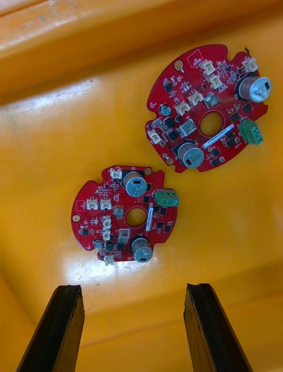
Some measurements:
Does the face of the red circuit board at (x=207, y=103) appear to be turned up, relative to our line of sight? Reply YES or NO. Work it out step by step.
Normal (right, down, forward): [0.15, 0.48, -0.87]
Result: NO
